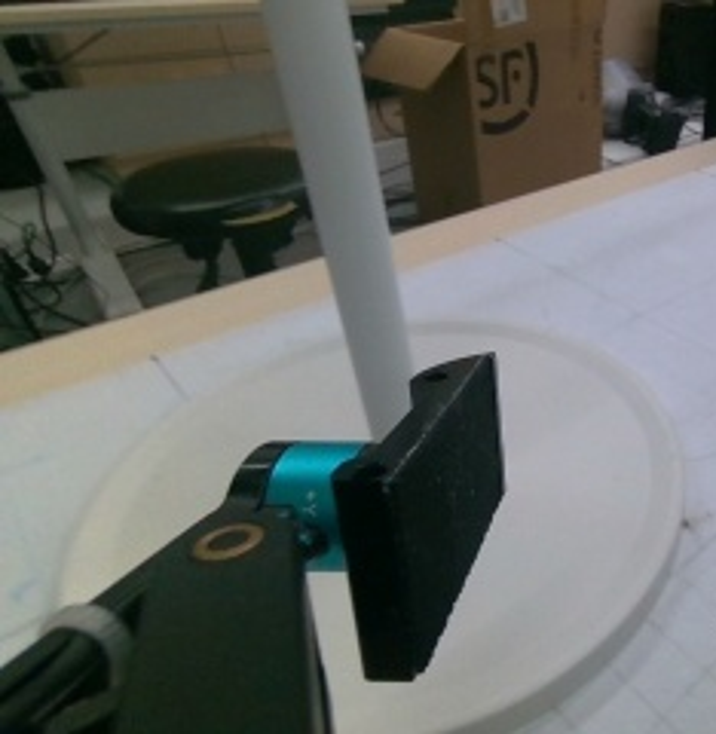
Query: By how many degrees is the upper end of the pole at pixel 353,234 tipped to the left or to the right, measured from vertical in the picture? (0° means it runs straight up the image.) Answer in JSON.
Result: {"direction": "left", "degrees": 13}
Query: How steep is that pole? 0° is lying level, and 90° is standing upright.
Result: 89°
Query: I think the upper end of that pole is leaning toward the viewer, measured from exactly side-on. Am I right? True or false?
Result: true
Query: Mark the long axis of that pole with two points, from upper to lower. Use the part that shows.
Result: 298,1 and 400,434
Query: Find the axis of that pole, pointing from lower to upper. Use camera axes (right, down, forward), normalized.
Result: [-0.20, -0.80, -0.57]
